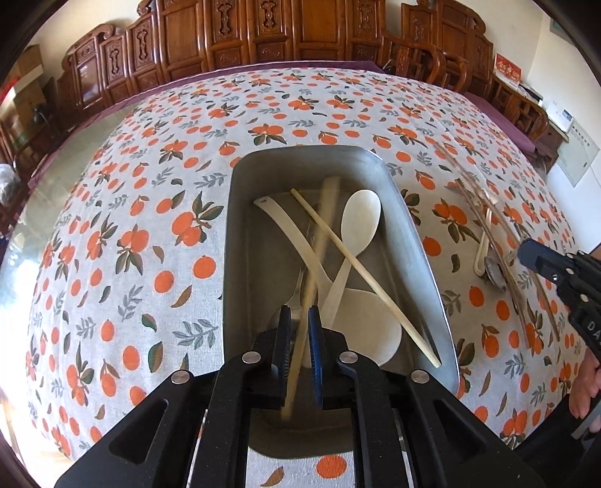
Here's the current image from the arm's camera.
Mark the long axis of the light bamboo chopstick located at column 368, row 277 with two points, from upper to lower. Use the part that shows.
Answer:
column 291, row 190 and column 438, row 367
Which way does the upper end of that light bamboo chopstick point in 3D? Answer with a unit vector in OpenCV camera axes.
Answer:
x=-0.47, y=-0.64, z=0.61
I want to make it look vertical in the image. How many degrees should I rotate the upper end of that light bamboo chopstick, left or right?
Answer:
Turn it right by 40 degrees
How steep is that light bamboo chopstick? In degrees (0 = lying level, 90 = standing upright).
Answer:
11 degrees
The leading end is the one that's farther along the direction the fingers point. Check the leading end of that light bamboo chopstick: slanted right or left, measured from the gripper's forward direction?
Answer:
Left
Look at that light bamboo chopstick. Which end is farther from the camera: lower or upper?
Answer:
Upper
